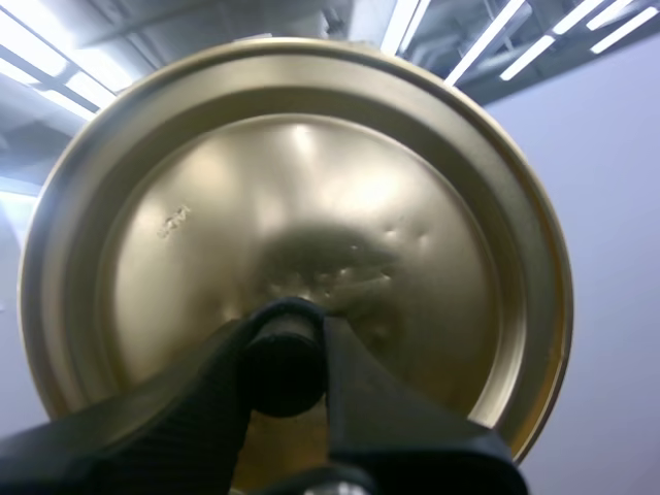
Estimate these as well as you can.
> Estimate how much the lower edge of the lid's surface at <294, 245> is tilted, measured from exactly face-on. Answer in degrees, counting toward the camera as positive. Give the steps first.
Normal (right, down, forward): x=-0.02, y=0.13, z=-0.99
Result: -8
